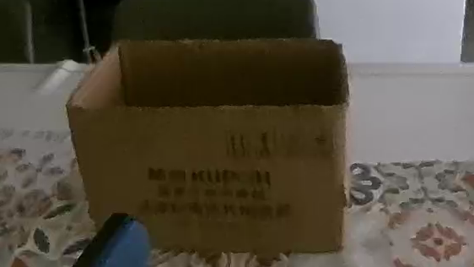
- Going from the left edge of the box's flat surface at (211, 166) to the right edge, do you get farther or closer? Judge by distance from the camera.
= Closer
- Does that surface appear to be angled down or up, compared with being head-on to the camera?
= Down
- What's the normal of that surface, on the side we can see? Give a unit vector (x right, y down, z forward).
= x=-0.13, y=0.53, z=-0.84
